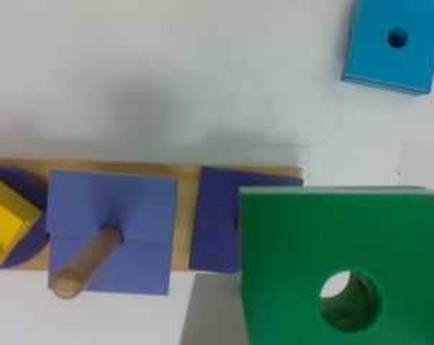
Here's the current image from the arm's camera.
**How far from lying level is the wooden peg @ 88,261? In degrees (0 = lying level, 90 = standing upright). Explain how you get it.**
Ends: upper 117,229; lower 57,295
Axis, lower to upper (right, down, forward): [-0.02, -0.09, 1.00]
Up: [0.04, 0.05, -1.00]
Result: 88 deg

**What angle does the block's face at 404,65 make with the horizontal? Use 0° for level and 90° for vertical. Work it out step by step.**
Normal (right, down, forward): [0.01, 0.09, -1.00]
Up: [0.04, 0.05, -1.00]
Result: 3 deg

